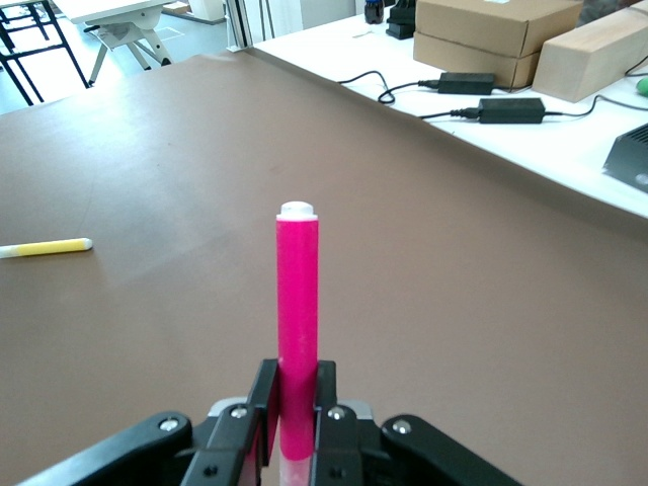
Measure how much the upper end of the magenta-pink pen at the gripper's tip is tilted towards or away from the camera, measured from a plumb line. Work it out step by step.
Ends: upper (299, 201); lower (296, 461)
Axis, lower to upper (right, down, forward): (0.02, -0.99, -0.13)
Up: (-0.09, -0.73, -0.68)
Result: Away by 34 degrees.
